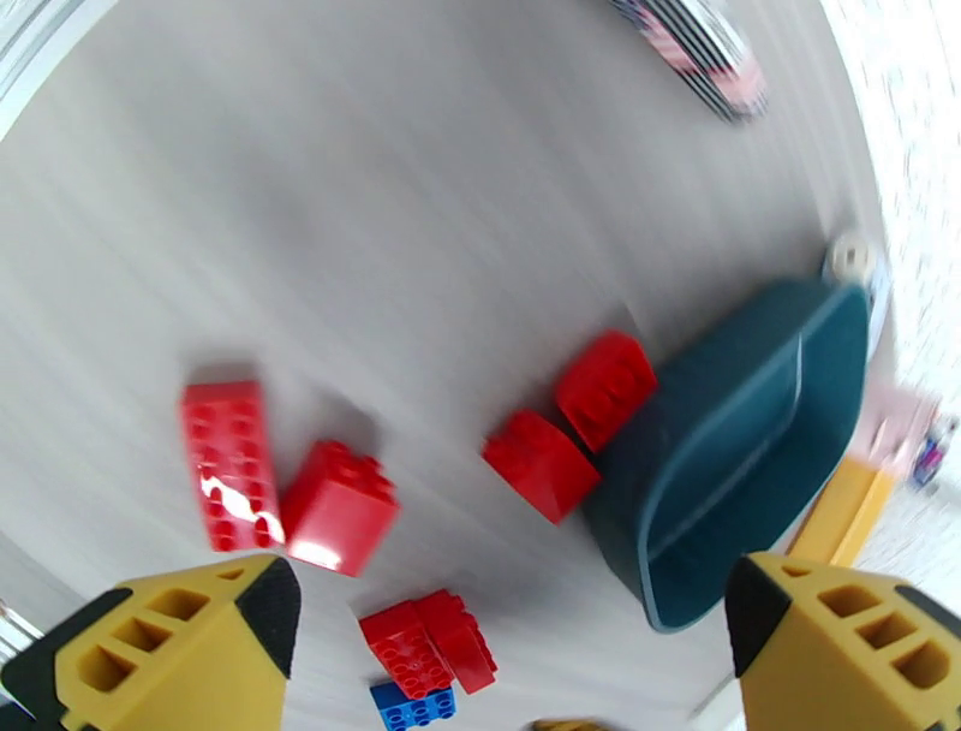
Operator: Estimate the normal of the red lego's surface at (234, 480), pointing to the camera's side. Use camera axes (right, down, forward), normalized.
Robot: (0.46, 0.26, -0.85)
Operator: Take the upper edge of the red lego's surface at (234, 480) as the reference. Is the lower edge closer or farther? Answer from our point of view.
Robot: farther
